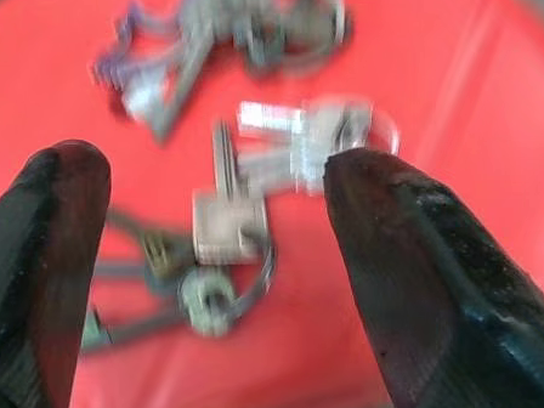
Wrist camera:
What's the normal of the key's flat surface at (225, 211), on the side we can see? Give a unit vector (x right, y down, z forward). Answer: x=-0.15, y=-0.56, z=-0.81
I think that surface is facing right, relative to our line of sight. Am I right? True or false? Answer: False.
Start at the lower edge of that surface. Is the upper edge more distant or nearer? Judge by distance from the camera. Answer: More distant.
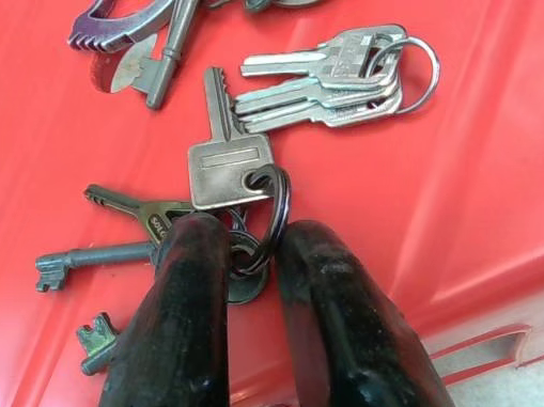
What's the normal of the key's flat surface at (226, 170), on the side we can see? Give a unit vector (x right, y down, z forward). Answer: x=-0.25, y=-0.49, z=-0.83
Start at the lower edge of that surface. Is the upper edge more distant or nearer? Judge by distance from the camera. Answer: More distant.
